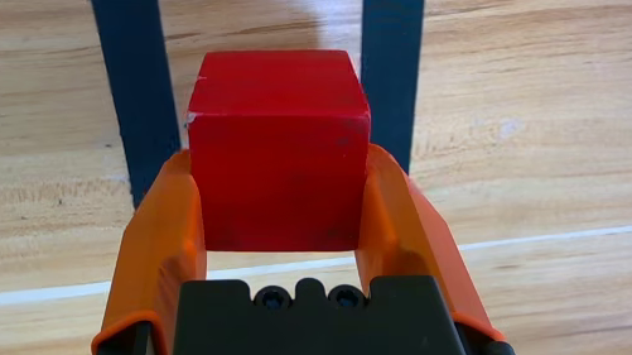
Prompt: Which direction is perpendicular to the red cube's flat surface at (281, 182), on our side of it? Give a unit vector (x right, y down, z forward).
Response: [0.08, 0.56, -0.83]

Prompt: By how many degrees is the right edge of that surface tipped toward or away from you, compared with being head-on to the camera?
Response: Away from me by 2 degrees.

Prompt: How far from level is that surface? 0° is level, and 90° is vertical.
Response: 6 degrees.

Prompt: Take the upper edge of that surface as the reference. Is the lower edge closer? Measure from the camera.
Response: No.

